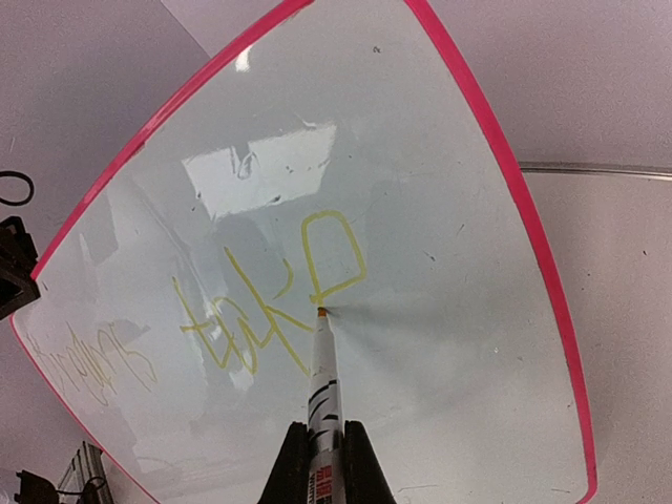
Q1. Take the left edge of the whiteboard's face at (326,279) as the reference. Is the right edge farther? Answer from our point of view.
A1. No.

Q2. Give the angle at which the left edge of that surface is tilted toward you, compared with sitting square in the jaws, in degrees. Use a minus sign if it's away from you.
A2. -17

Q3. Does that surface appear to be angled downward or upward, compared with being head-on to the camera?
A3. Downward.

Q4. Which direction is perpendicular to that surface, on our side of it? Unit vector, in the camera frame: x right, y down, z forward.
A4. x=-0.27, y=0.37, z=-0.89

